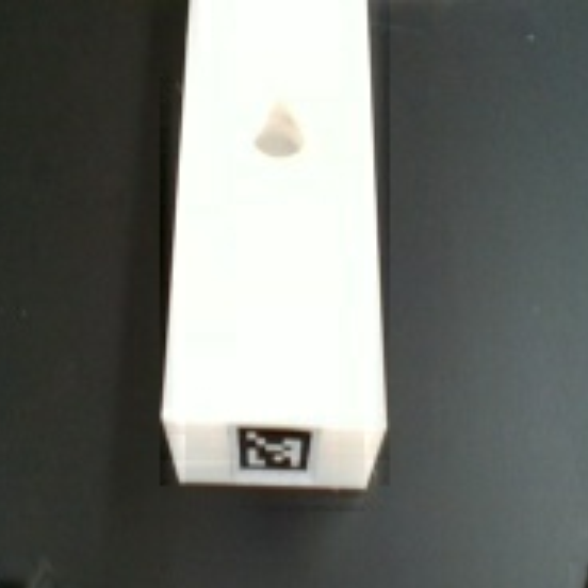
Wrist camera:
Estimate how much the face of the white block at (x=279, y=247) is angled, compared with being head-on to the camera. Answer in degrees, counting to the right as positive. 2
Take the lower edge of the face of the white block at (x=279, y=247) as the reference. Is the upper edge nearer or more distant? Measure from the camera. more distant
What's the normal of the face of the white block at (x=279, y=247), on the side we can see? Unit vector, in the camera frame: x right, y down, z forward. (0.05, -0.52, -0.86)
